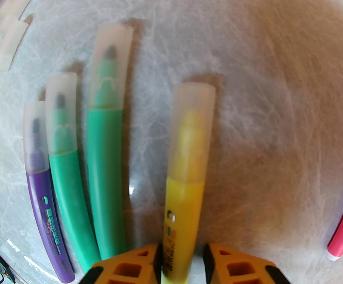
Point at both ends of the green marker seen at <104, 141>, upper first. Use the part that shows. <117, 24> and <114, 259>
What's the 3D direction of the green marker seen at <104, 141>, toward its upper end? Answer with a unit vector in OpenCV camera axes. [0.05, -1.00, -0.09]
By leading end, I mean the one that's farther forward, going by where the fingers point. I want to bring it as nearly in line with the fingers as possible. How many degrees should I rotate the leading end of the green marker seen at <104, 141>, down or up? turn it down by 71 degrees
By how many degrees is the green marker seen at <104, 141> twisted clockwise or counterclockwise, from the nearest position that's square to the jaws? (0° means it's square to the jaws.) clockwise by 4 degrees
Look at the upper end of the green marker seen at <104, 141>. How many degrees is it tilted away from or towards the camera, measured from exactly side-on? towards the camera by 8 degrees
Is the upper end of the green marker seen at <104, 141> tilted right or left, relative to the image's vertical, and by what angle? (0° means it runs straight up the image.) right by 1 degree
